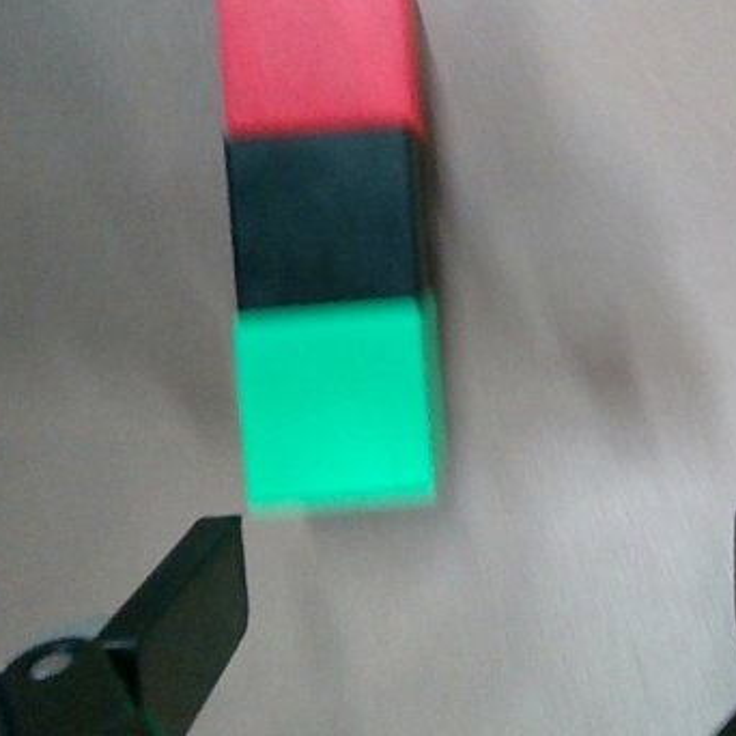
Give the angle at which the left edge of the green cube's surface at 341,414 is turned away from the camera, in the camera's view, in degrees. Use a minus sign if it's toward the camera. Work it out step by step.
Normal (right, down, forward): [-0.18, 0.12, -0.98]
Result: 12

